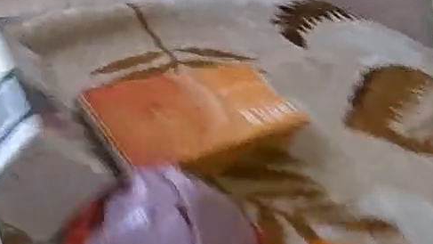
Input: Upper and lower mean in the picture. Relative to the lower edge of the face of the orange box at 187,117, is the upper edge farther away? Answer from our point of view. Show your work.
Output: Normal (right, down, forward): (0.30, -0.76, -0.58)
Result: Yes
